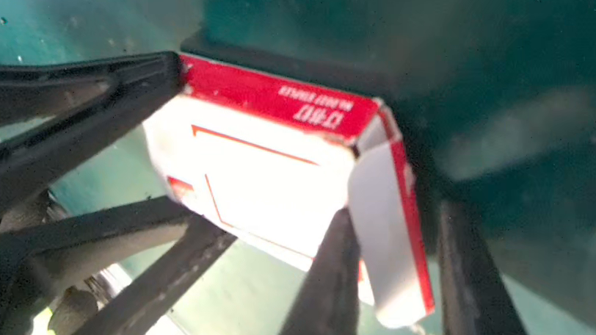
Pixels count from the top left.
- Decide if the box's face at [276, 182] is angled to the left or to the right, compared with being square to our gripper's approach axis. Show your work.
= Normal (right, down, forward): (-0.62, 0.58, -0.53)
Fingers: (0.13, -0.75, 0.65)
Result: Left
